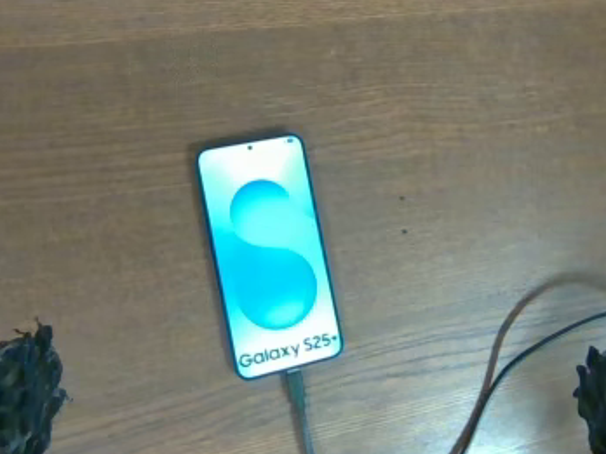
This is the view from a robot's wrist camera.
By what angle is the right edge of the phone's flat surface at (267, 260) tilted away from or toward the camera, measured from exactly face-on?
away from the camera by 7 degrees
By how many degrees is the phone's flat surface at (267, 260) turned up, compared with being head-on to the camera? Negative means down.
-4
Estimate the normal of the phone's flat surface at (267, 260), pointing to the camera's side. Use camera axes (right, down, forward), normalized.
x=0.18, y=0.01, z=-0.98
